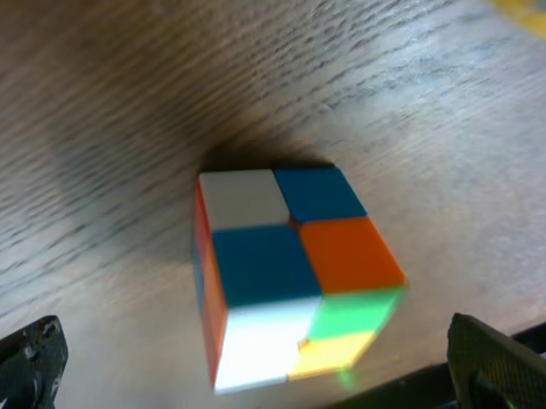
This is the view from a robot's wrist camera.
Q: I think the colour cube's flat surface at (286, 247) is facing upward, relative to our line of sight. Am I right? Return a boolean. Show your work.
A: Normal (right, down, forward): [0.19, -0.70, -0.69]
Result: True
